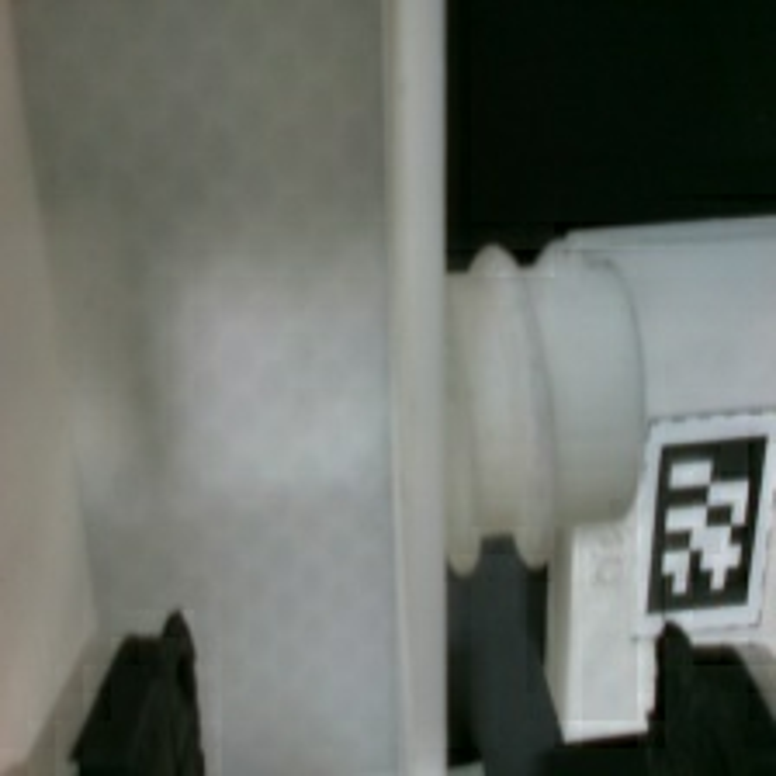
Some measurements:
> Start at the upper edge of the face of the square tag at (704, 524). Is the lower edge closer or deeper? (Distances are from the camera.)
deeper
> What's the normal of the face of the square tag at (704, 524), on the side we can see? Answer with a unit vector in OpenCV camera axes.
x=0.06, y=0.34, z=-0.94
